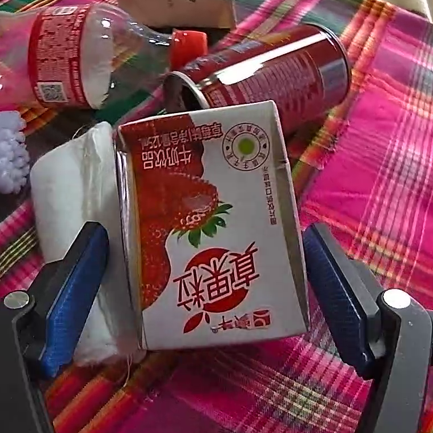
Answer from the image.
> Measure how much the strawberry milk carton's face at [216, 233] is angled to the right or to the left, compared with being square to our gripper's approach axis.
to the left by 8 degrees
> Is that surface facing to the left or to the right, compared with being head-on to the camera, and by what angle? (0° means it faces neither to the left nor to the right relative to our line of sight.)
to the left by 4 degrees
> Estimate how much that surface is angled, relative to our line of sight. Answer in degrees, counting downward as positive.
-4
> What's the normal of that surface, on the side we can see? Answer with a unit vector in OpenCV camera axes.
x=-0.07, y=-0.11, z=-0.99
